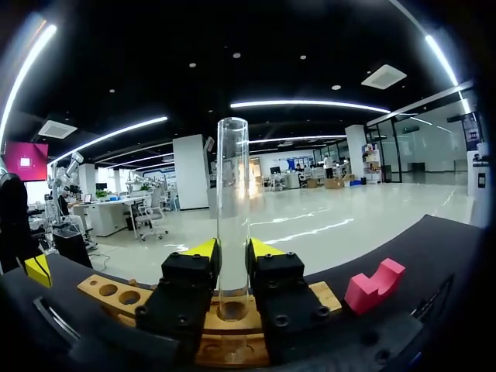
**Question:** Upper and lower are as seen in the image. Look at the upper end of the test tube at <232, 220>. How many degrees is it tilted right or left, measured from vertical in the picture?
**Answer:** 0 degrees

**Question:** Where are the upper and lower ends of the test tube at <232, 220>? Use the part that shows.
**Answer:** <232, 118> and <234, 320>

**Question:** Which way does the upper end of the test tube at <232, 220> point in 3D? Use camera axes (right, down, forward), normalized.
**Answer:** [-0.01, -1.00, 0.03]

